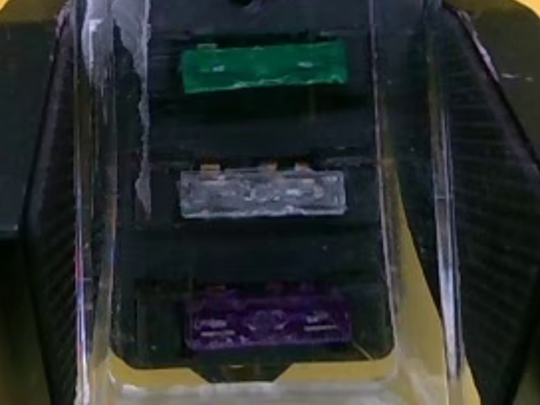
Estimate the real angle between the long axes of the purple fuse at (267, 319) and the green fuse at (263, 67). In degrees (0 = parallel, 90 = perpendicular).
0°

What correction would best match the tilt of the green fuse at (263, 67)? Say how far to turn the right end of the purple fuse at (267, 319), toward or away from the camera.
0°

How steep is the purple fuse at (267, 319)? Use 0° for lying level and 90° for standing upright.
3°

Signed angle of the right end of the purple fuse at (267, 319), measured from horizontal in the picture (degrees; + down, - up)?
-5

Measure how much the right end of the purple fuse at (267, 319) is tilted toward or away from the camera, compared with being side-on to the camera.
4° away from the camera

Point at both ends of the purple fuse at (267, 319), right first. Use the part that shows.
(349, 311) and (186, 326)

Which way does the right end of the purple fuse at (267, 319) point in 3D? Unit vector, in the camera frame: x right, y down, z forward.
(0.99, -0.10, 0.09)

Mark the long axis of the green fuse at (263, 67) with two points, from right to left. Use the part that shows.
(346, 60) and (181, 73)

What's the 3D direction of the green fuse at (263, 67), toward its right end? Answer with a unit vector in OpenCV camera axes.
(0.99, -0.10, 0.09)

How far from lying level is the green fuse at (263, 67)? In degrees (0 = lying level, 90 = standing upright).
3°

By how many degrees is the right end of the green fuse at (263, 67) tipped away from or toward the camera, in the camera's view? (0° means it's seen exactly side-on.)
6° away from the camera

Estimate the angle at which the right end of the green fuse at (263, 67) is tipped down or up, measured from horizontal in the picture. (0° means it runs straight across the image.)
5° up

